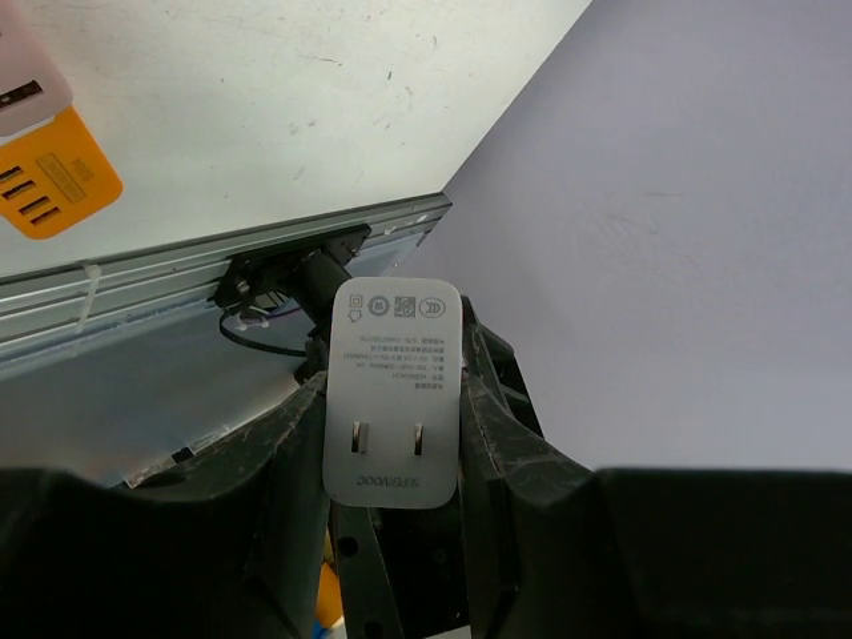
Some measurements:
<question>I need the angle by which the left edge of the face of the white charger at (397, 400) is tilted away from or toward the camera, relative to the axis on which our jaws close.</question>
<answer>3 degrees toward the camera</answer>
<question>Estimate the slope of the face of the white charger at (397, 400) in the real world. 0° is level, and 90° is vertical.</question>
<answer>89 degrees</answer>
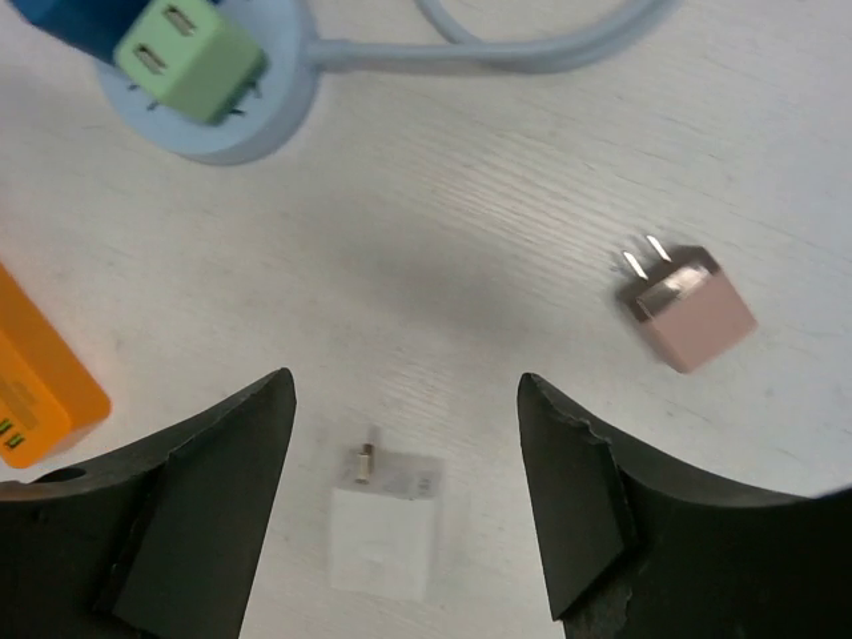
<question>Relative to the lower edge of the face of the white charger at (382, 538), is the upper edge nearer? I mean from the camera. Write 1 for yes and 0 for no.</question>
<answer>1</answer>
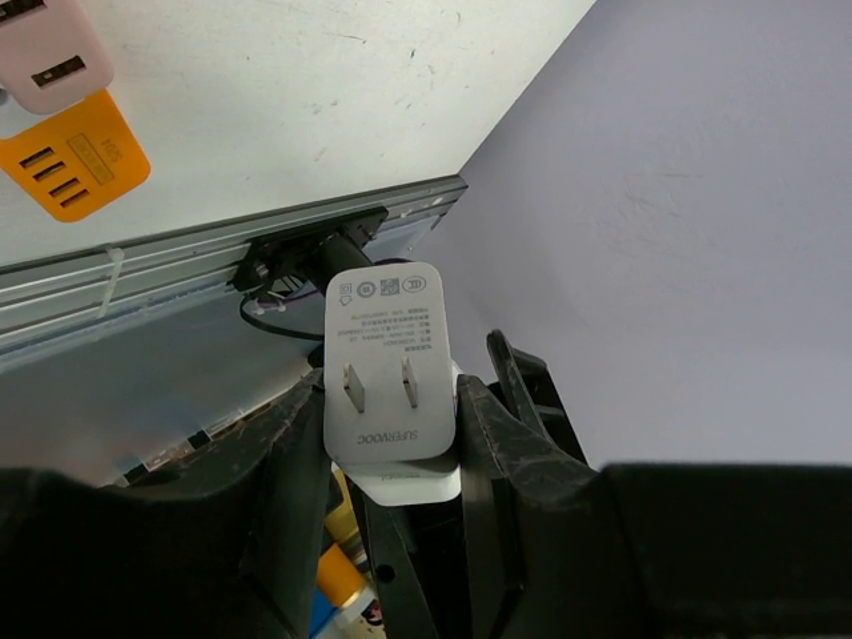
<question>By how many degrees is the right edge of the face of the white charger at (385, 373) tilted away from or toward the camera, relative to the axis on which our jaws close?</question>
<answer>3 degrees toward the camera</answer>
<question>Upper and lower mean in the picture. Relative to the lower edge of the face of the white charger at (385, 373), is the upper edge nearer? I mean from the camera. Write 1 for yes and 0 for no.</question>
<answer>0</answer>
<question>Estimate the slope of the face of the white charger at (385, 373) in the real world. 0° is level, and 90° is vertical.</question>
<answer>76 degrees</answer>
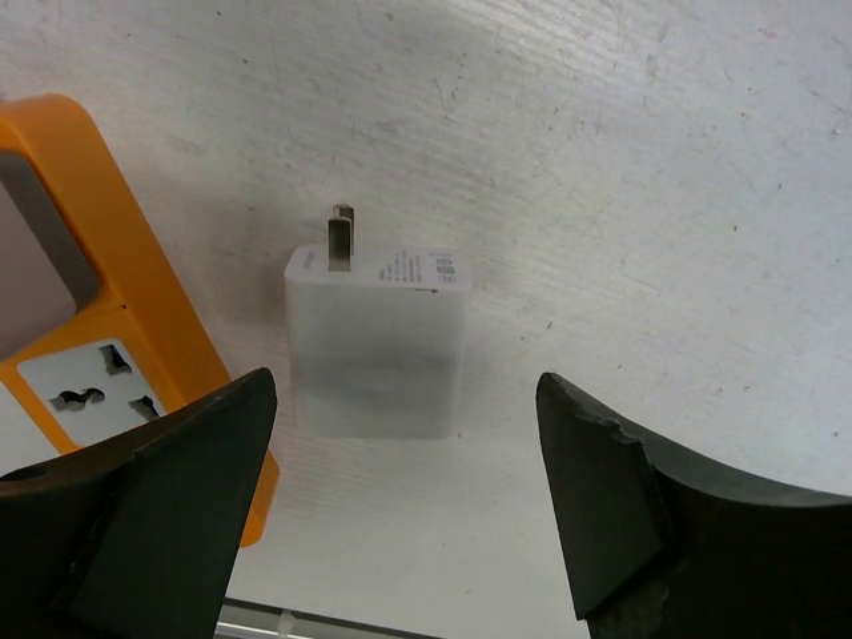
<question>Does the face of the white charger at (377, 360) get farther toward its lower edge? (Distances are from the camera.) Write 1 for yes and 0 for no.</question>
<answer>1</answer>
